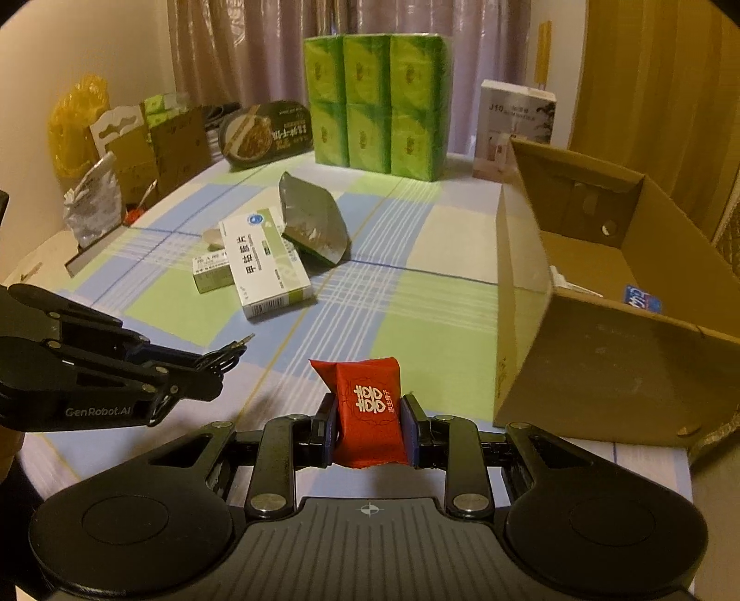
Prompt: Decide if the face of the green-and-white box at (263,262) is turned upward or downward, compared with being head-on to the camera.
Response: upward

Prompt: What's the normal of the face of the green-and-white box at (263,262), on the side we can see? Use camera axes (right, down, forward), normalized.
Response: [0.17, -0.52, -0.84]

